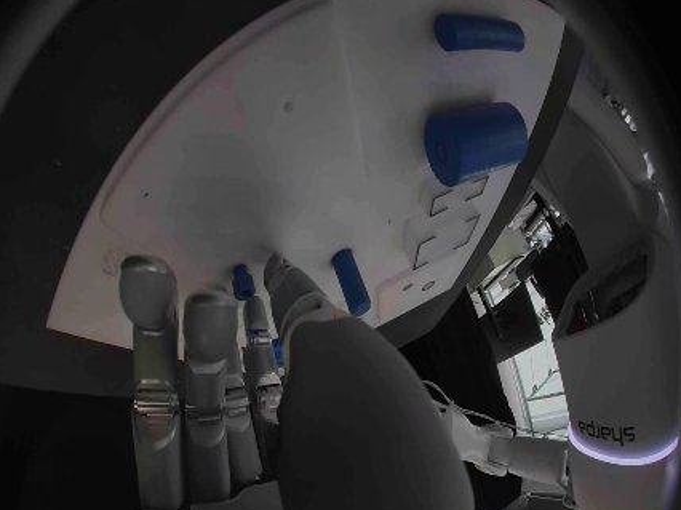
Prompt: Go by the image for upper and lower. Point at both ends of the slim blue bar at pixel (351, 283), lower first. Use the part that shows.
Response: (363, 314) and (339, 252)

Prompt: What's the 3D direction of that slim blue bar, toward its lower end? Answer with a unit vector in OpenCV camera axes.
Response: x=0.39, y=0.79, z=-0.47

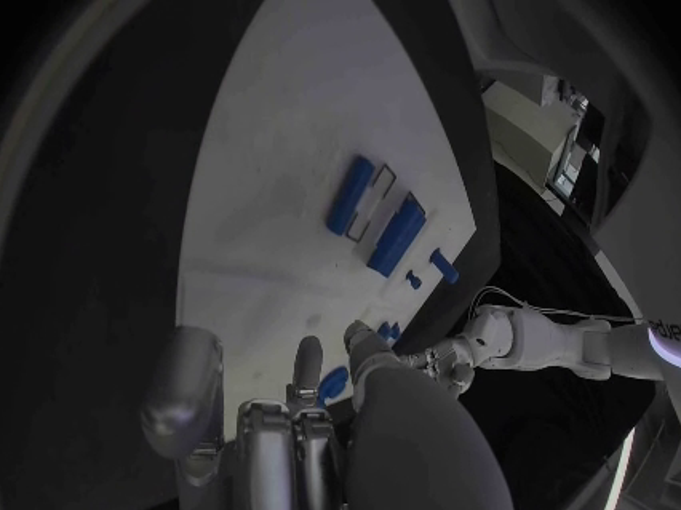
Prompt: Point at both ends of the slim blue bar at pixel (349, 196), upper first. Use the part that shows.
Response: (366, 159) and (333, 233)

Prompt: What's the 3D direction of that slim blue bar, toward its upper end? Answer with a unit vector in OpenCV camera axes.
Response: x=0.45, y=-0.85, z=-0.27

